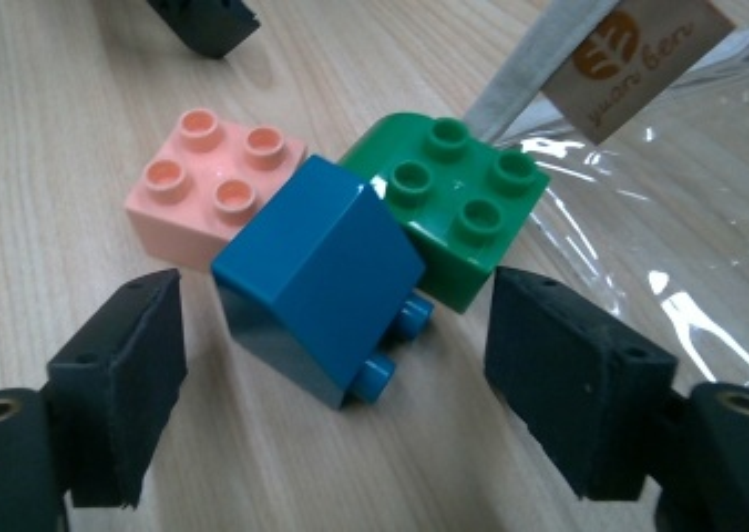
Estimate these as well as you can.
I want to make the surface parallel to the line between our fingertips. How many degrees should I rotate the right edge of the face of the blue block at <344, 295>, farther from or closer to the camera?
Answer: Turn it 33° closer to the camera
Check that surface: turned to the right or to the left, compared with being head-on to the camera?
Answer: To the right
